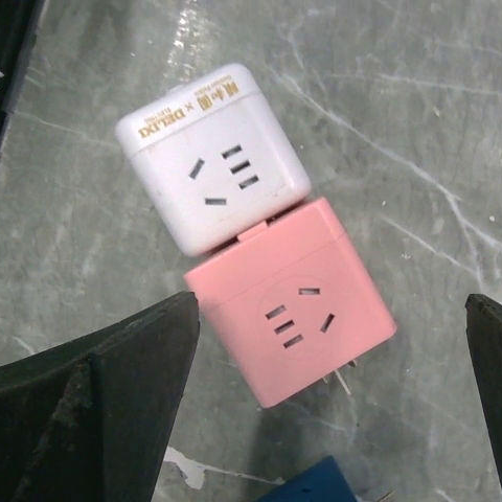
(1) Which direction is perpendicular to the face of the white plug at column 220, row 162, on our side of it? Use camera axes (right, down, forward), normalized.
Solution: (-0.06, 0.05, -1.00)
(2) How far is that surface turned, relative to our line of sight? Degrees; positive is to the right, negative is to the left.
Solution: -7
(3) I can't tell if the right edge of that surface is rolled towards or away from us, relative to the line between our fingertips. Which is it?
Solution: Away from us.
